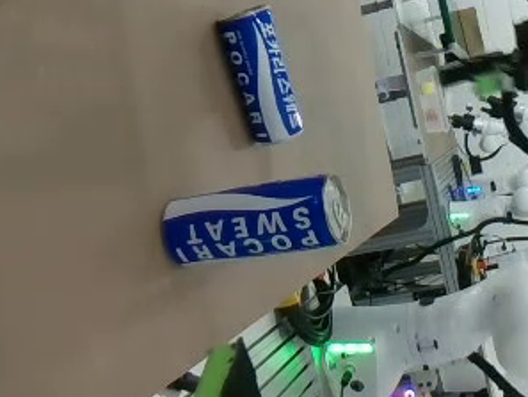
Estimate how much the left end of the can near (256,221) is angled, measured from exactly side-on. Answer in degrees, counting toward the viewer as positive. -26
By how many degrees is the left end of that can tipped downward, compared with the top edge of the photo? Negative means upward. 9
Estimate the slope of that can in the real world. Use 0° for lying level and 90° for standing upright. 90°
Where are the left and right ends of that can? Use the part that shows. (163,236) and (348,205)
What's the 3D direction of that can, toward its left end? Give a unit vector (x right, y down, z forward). x=-0.90, y=0.16, z=0.41
